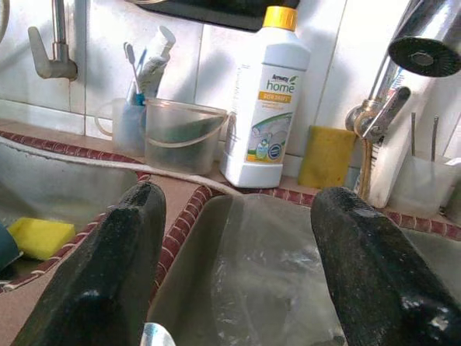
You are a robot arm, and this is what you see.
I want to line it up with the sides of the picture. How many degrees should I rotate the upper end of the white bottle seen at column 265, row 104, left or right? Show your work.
Ends: upper column 289, row 8; lower column 244, row 188
Result: turn it left by 14 degrees
